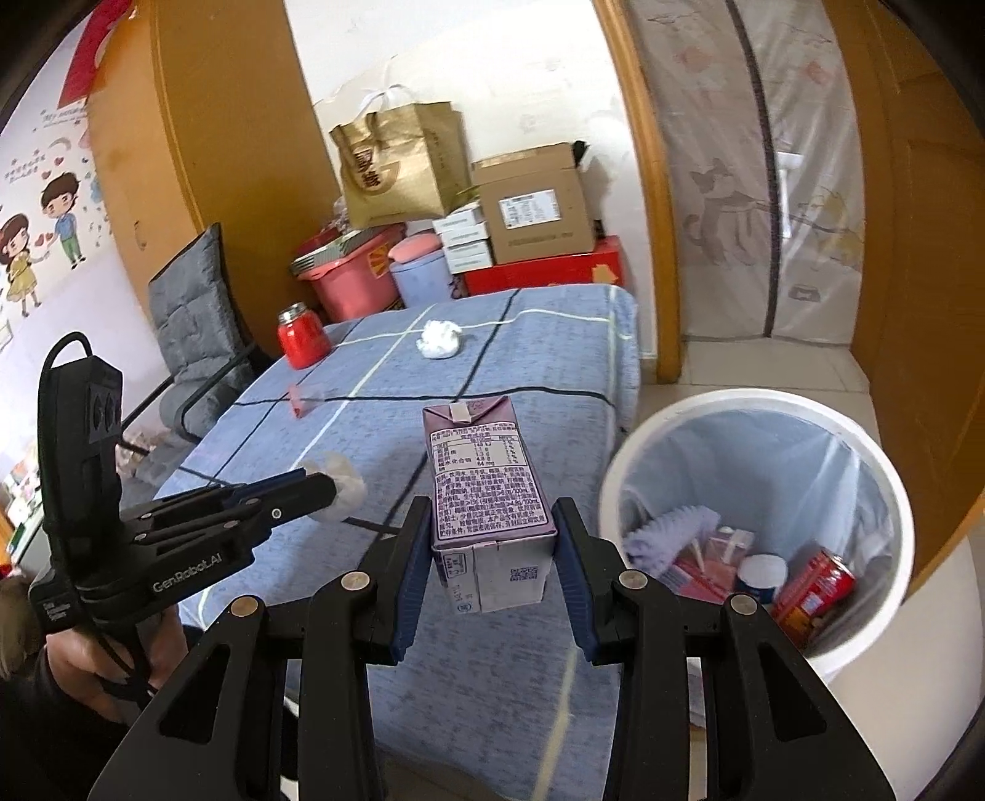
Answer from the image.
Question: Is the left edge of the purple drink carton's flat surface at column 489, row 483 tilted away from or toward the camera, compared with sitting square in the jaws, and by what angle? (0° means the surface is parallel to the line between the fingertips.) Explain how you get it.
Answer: Normal (right, down, forward): (-0.02, -0.79, -0.61)
Line between the fingertips: (1.00, 0.00, 0.01)
Result: 2 degrees away

